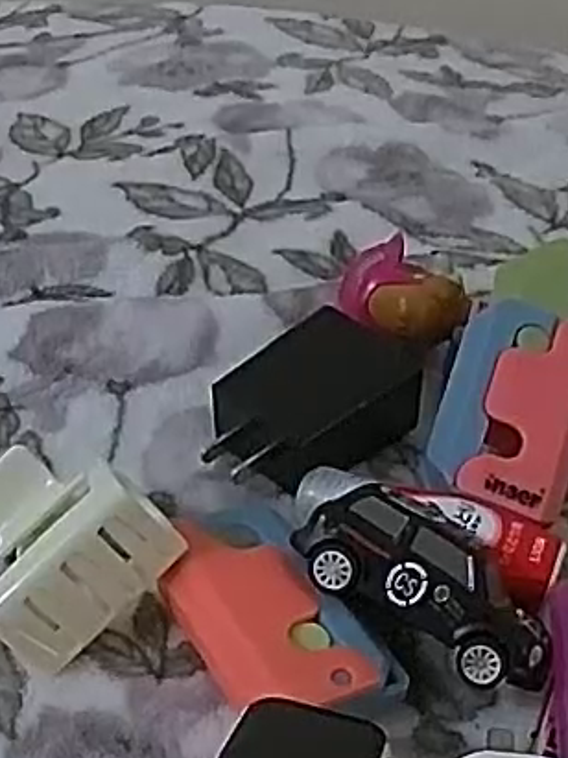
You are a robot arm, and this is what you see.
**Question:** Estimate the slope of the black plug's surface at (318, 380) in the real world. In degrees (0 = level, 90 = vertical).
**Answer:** 6°

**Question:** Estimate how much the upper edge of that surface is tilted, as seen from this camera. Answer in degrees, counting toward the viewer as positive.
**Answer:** -45

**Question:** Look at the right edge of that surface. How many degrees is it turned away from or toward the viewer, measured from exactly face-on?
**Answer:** 2° away

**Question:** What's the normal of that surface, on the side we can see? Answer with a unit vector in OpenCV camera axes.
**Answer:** [0.00, -0.70, -0.71]

